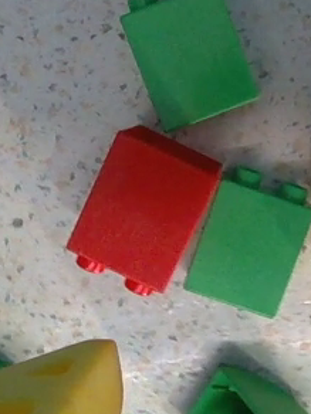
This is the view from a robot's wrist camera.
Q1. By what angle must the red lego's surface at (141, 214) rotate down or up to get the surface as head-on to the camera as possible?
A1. turn it up by 11°

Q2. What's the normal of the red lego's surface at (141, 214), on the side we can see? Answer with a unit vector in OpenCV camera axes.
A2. [-0.14, 0.18, -0.97]

